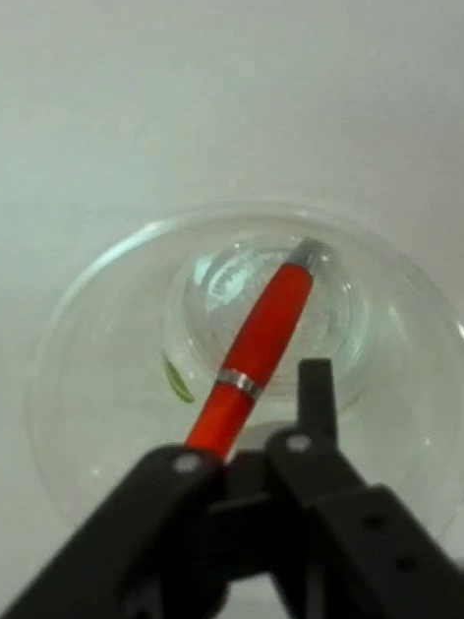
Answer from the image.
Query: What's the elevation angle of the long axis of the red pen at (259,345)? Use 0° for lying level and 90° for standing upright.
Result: 49°
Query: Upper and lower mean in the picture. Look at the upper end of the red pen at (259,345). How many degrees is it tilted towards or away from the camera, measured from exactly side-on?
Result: away by 29°
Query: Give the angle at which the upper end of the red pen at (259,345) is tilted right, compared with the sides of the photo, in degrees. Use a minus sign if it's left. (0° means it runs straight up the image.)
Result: 26
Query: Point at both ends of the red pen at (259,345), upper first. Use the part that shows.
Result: (311,238) and (206,454)
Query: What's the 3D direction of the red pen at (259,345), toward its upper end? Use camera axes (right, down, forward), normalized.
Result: [0.41, -0.77, 0.49]
